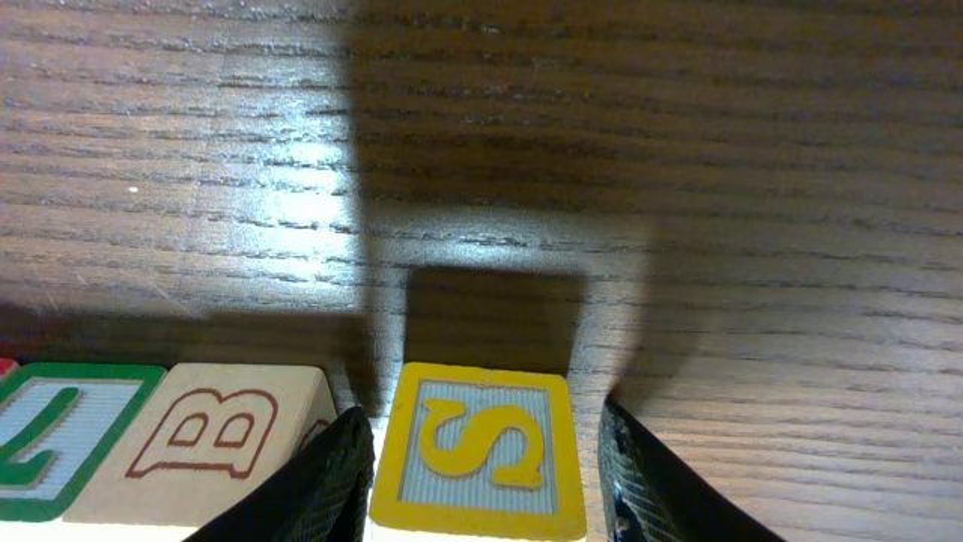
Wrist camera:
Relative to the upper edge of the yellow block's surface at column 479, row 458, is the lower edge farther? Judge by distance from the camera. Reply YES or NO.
NO
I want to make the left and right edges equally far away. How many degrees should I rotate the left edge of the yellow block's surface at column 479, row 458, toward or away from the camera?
Turn it away from the camera by 5 degrees.
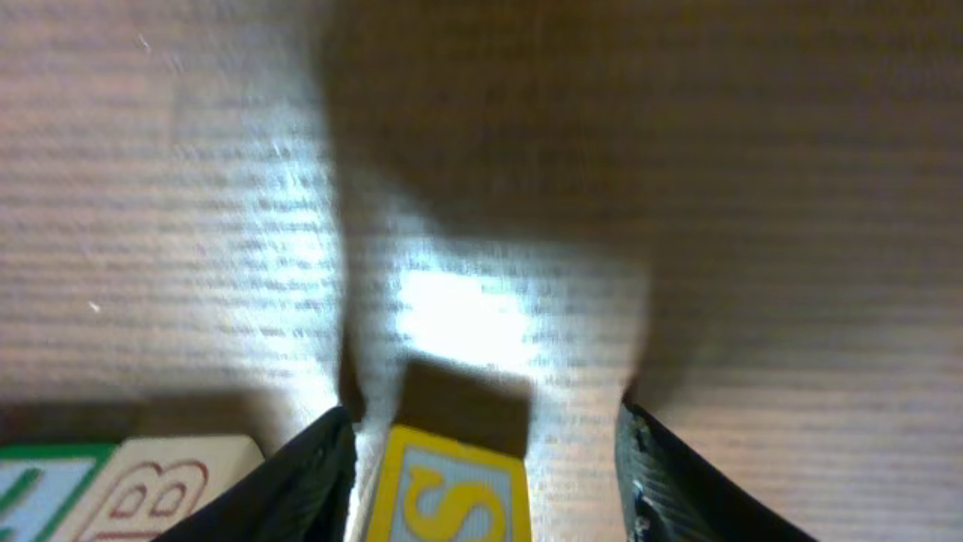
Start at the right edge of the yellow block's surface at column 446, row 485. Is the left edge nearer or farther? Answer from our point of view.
Nearer.
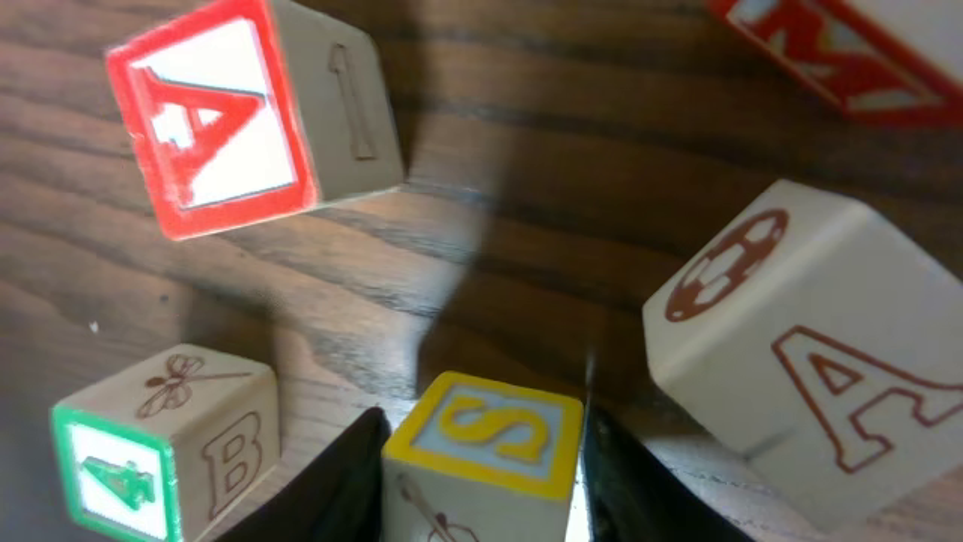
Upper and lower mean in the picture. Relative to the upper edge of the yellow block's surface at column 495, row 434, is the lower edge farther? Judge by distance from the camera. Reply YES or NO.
NO
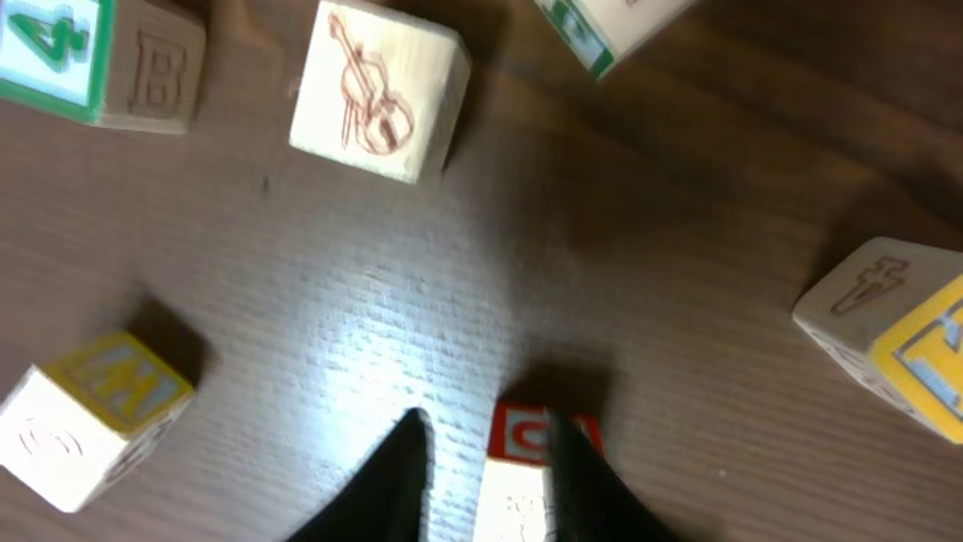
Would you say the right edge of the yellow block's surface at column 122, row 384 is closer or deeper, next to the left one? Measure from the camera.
Deeper.
